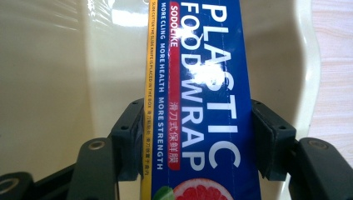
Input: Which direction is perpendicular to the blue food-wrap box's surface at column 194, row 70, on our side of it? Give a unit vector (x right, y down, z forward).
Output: x=0.06, y=-0.14, z=-0.99
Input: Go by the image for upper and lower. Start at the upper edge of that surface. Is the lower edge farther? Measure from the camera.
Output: nope
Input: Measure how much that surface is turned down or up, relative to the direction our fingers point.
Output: 27° up
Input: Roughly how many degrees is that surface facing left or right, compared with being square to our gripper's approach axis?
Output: 4° right
